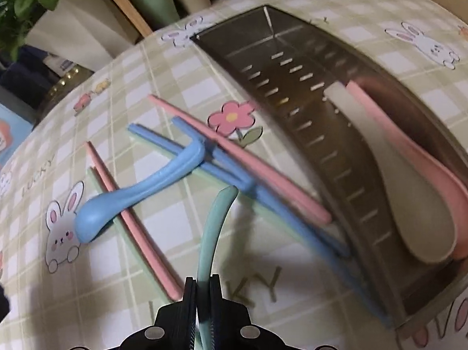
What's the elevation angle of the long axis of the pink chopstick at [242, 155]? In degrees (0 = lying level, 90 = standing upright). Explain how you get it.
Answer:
Ends: left [149, 95]; right [328, 224]
Axis, right to left (right, down, forward): x=-0.66, y=-0.53, z=0.53
Up: x=-0.29, y=-0.48, z=-0.83
Result: 0°
